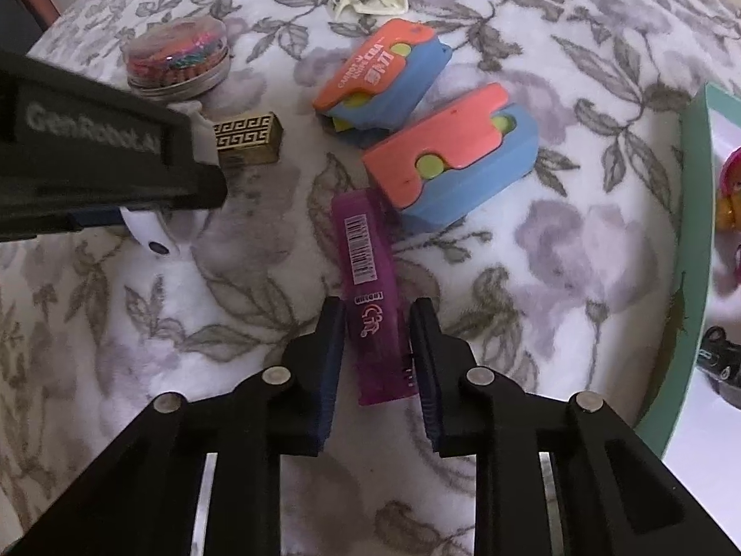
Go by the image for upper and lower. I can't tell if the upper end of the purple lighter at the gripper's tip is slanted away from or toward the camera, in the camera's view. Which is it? Away from the camera.
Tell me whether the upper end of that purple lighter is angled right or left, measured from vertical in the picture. Left.
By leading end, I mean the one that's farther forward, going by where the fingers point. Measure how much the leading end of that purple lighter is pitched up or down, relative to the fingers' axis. Up by 49°.
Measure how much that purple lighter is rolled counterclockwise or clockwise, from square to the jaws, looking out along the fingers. Counterclockwise by 14°.
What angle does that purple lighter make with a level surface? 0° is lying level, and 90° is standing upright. 0°.
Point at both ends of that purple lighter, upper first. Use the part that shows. column 352, row 190 and column 391, row 401
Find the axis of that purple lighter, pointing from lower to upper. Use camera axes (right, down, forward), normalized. (-0.17, -0.95, 0.27)
